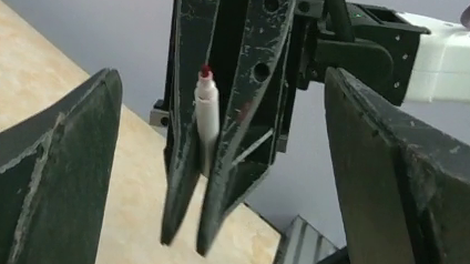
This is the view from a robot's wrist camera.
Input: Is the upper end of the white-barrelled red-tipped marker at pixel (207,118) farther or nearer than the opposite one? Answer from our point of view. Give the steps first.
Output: Ends: upper (206,65); lower (208,173)
Axis, lower to upper (right, down, forward): [0.00, -0.85, -0.52]
Result: Nearer.
